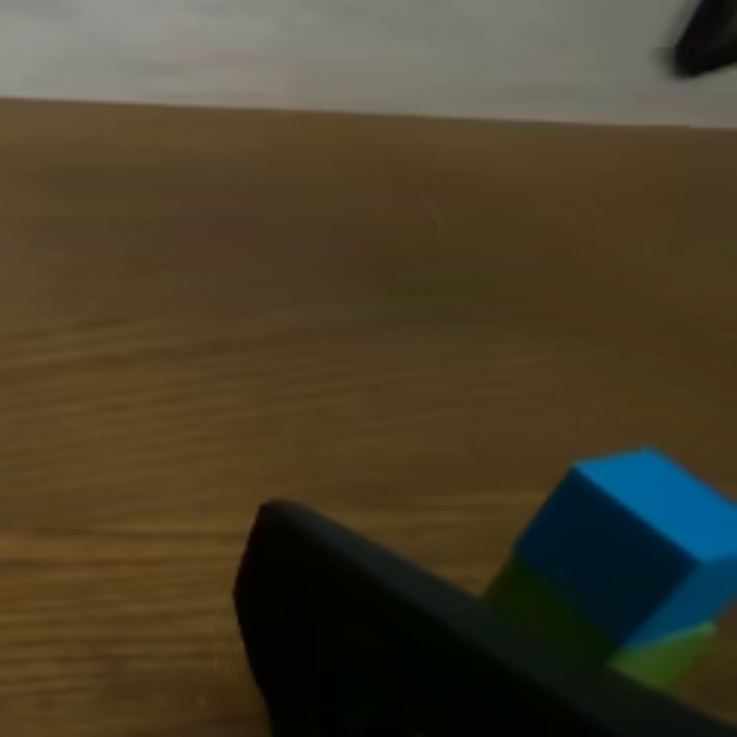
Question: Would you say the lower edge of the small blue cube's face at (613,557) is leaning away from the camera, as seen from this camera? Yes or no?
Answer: yes

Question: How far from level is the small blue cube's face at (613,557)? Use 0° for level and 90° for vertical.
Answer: 87 deg

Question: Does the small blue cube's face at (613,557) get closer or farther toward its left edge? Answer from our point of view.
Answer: farther

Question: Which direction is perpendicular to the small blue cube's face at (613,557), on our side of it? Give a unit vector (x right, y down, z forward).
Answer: [-0.72, 0.12, -0.69]

